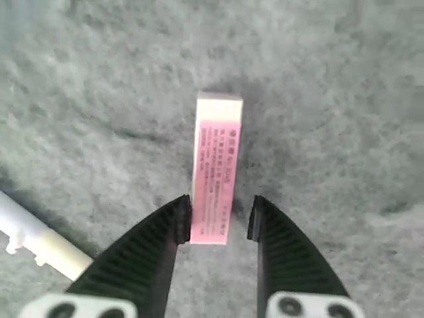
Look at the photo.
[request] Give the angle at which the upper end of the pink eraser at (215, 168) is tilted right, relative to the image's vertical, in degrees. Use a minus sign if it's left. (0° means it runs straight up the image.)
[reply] 6
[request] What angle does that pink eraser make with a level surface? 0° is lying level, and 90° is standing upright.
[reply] 4 degrees
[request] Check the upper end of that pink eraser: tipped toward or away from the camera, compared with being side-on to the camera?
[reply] Toward the camera
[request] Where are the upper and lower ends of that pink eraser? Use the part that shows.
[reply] (222, 93) and (207, 245)
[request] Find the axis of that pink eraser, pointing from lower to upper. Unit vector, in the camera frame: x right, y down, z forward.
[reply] (0.09, -0.93, -0.35)
